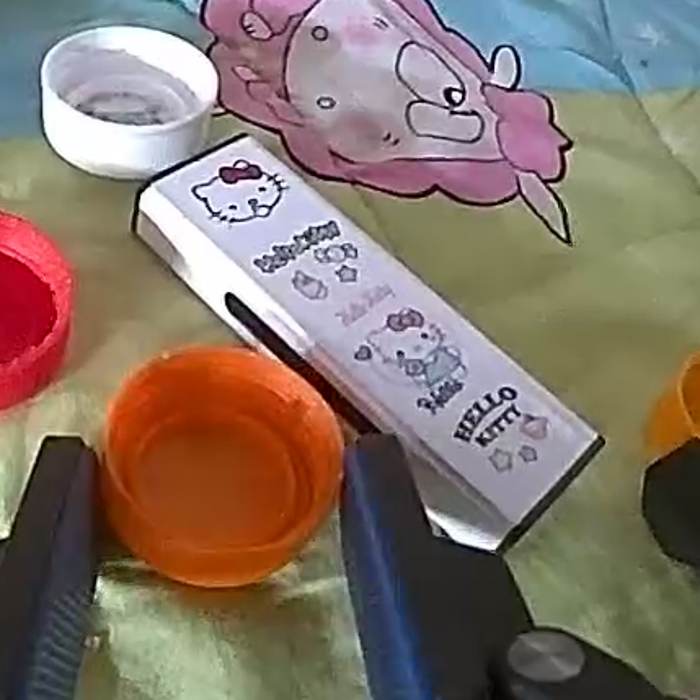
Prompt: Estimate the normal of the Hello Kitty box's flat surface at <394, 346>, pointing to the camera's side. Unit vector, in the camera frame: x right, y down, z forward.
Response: x=0.26, y=-0.60, z=-0.76

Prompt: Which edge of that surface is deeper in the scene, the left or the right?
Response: Right

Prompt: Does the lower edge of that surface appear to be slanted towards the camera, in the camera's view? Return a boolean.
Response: True

